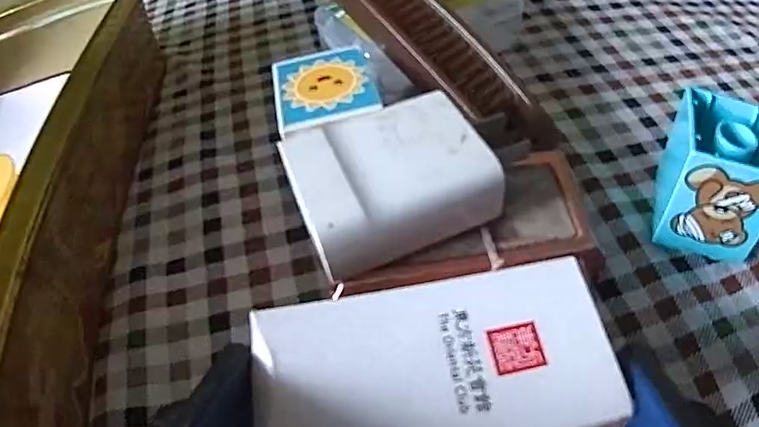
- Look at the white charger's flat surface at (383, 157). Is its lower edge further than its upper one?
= No.
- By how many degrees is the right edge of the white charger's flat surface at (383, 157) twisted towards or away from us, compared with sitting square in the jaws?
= 0°.
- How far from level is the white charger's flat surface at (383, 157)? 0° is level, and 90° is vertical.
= 3°.
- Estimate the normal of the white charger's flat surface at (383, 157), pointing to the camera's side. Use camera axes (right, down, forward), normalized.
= [-0.07, -0.61, -0.79]
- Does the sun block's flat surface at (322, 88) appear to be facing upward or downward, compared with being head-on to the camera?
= Up.
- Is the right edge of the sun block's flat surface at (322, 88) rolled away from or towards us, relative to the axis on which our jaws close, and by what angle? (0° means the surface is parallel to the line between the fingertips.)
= Towards by 3°.
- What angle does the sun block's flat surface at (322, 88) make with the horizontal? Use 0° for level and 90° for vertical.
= 0°.
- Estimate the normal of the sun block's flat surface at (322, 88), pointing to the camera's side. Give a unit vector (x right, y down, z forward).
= [-0.11, -0.64, -0.76]
